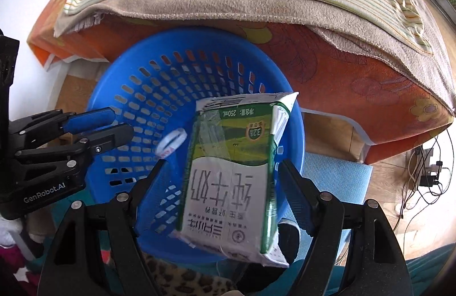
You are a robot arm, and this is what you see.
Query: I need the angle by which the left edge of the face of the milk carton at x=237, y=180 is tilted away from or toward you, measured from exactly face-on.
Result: Away from me by 14°
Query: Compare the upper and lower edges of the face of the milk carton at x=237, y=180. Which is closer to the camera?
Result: The lower edge
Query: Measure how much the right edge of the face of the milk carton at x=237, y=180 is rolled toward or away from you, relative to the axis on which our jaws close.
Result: Toward me by 18°
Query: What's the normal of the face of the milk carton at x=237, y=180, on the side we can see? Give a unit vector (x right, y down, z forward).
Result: (-0.29, -0.31, -0.90)
